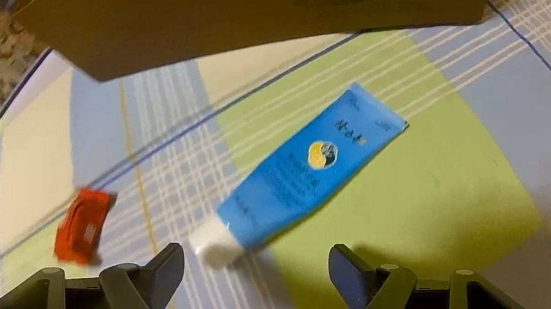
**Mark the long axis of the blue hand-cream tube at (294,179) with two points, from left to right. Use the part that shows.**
(199,257) and (387,99)

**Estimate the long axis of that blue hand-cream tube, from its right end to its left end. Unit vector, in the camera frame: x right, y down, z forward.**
[-0.75, 0.61, -0.25]

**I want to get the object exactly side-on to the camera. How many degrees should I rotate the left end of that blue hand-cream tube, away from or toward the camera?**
turn it 16 degrees away from the camera

